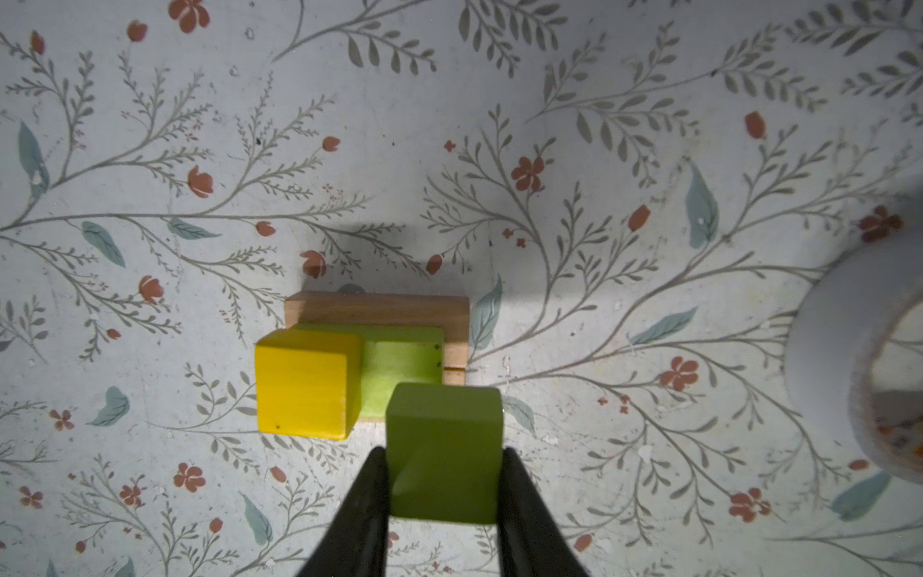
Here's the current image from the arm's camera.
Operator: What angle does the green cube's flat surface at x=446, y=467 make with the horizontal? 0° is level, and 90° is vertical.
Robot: 3°.
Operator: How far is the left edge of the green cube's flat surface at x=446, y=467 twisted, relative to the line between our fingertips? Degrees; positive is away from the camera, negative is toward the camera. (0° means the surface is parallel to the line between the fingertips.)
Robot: 7
